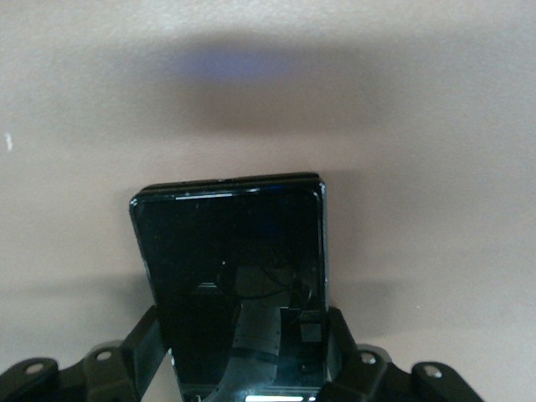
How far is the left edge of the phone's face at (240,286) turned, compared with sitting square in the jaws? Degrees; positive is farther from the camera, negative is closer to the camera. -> 4
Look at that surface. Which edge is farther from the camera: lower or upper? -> Lower.
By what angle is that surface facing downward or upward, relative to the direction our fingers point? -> 12 deg down.
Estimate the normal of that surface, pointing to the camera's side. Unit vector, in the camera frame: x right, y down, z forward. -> (-0.06, 0.31, -0.95)
